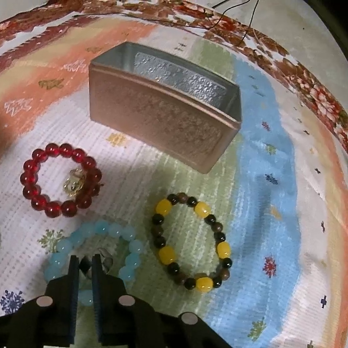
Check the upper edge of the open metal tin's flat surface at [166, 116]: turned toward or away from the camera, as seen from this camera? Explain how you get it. Normal (right, down, forward): [-0.31, 0.68, -0.66]
Result: Toward
